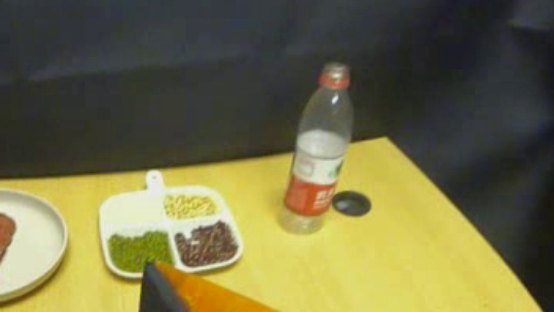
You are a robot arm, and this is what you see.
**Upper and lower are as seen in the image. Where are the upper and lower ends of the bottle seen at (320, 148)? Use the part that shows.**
(336, 62) and (297, 233)

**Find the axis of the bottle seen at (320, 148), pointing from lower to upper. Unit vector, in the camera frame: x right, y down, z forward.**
x=0.16, y=-0.91, z=-0.37

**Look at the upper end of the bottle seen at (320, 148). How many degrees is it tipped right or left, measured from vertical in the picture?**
13 degrees right

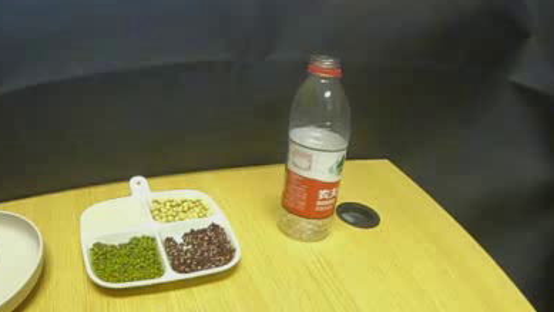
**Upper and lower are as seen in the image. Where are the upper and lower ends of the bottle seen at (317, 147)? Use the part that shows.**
(323, 55) and (302, 240)

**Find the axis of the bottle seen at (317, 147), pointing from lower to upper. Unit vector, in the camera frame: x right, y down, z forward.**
x=0.11, y=-0.96, z=-0.26

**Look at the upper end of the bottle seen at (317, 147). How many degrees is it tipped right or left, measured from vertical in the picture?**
6 degrees right

